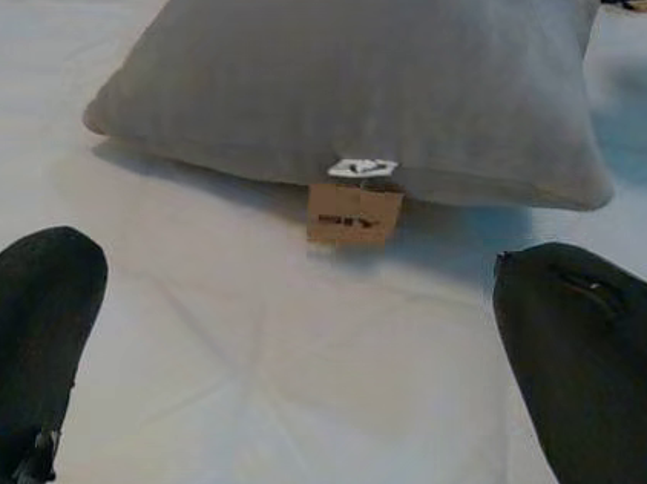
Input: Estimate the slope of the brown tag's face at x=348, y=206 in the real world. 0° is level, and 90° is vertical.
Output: 88°
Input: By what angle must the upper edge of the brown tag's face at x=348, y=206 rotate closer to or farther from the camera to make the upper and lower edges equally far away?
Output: turn it farther from the camera by 45°
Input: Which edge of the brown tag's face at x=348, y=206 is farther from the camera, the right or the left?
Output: left
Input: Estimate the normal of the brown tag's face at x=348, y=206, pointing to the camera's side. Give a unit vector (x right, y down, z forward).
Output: [-0.19, 0.74, -0.65]
